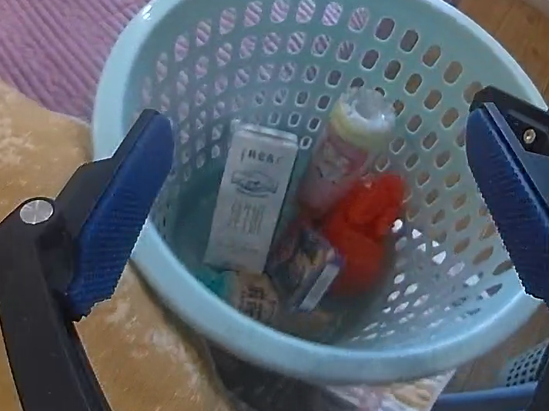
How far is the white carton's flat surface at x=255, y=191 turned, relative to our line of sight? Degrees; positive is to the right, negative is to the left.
1

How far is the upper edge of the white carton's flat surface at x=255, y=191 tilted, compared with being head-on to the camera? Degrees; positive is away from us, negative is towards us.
-25

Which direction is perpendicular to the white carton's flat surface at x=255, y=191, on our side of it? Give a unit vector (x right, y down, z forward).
x=0.06, y=0.45, z=-0.89

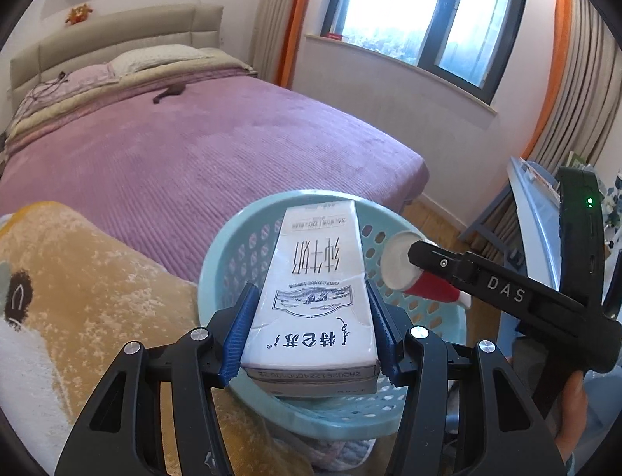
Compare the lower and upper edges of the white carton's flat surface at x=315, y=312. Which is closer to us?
lower

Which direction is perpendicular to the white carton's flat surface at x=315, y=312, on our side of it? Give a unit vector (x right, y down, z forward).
x=-0.15, y=-0.83, z=-0.54

